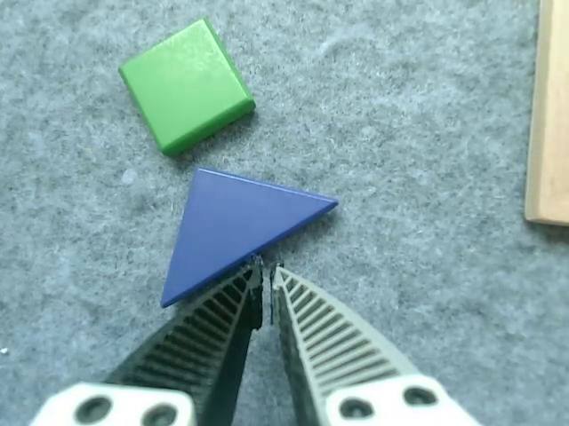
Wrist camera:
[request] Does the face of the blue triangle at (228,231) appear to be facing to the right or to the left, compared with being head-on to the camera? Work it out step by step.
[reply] Normal (right, down, forward): x=-0.09, y=-0.11, z=-0.99
Result: left
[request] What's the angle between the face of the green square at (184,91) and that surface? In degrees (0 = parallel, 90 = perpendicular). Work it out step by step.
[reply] Normal (right, down, forward): x=-0.09, y=-0.11, z=-0.99
Other normal: x=-0.09, y=-0.11, z=-0.99
Result: 0°
